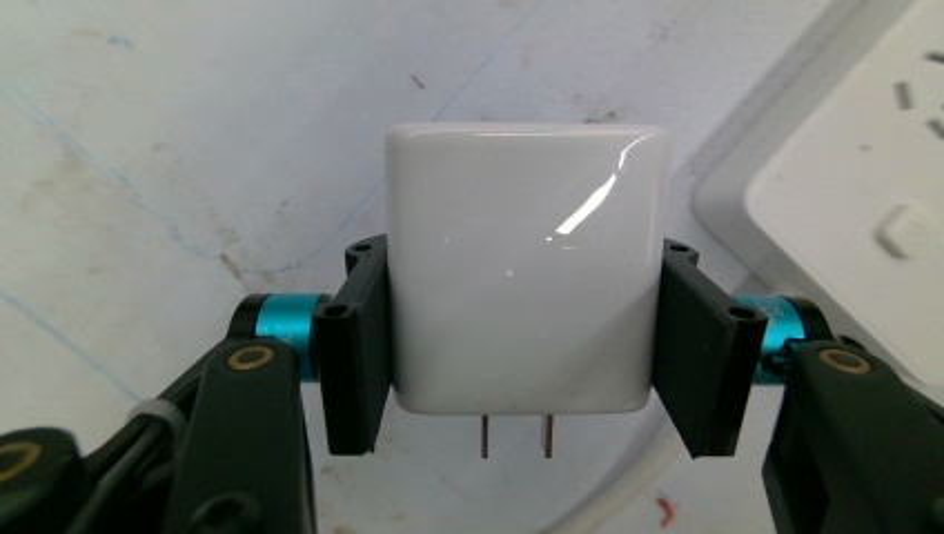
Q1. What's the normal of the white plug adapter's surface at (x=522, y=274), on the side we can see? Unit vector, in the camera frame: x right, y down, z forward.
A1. x=0.01, y=0.20, z=-0.98

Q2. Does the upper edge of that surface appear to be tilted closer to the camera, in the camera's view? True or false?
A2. True.

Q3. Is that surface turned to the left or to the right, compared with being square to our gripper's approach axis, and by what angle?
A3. 0°.

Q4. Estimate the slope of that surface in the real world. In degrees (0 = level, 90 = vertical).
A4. 7°.

